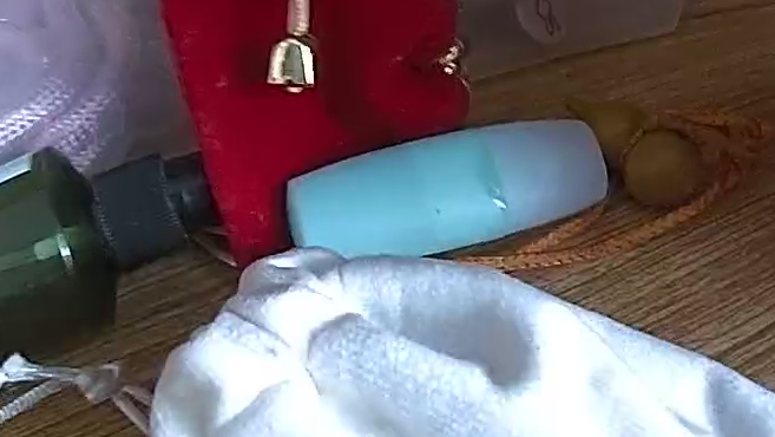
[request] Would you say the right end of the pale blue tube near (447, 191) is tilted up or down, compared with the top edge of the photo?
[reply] up
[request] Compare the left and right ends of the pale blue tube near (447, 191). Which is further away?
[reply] right
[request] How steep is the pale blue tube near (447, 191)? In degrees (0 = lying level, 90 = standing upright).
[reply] 10°
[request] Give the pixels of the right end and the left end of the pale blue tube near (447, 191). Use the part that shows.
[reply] (606, 156) and (289, 230)
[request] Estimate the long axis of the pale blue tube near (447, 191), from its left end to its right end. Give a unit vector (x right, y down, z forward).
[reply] x=0.92, y=-0.23, z=0.32
